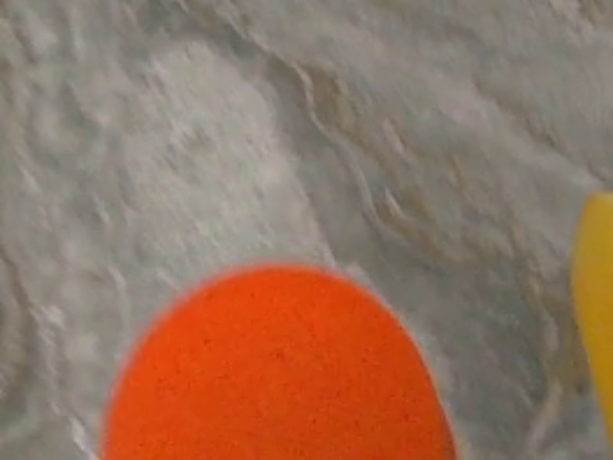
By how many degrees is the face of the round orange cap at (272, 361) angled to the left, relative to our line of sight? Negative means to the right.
8
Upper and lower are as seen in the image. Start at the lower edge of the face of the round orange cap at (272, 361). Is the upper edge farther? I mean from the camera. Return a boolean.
True
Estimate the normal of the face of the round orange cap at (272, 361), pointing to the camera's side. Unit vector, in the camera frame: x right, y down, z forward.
[-0.09, -0.55, -0.83]
